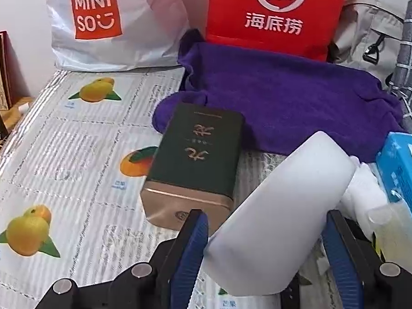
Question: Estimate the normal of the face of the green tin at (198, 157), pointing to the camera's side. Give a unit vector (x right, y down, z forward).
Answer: [0.04, -0.66, -0.75]

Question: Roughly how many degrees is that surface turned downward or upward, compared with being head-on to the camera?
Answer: 41 deg upward

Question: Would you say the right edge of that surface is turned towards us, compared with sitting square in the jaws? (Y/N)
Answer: N

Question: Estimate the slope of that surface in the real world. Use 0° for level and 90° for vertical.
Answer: 0 deg

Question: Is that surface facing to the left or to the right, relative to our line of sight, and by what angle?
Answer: 2 deg to the right

